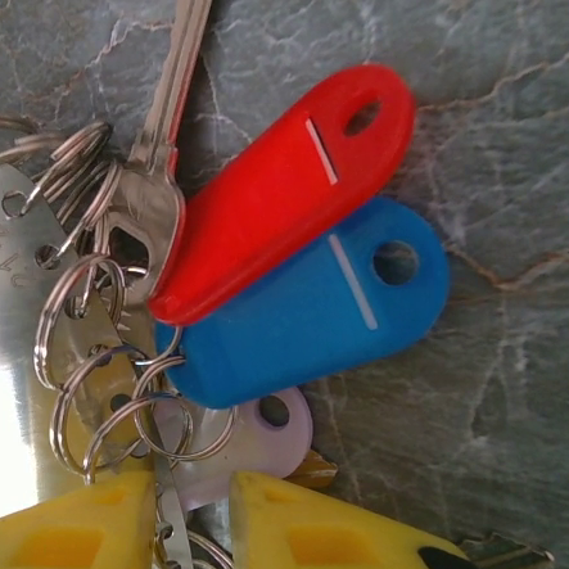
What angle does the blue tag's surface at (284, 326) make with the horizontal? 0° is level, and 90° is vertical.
2 degrees
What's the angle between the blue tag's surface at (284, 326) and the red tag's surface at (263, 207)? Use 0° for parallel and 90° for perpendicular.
17 degrees
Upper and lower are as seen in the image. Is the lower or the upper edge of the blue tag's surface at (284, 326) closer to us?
upper
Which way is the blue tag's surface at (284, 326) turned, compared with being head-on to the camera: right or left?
left
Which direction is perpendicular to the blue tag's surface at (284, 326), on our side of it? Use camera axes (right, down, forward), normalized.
(-0.34, 0.20, -0.92)
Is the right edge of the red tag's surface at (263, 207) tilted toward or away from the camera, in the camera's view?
toward
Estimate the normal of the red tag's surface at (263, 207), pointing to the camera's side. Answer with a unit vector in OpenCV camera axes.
(-0.47, -0.06, -0.88)
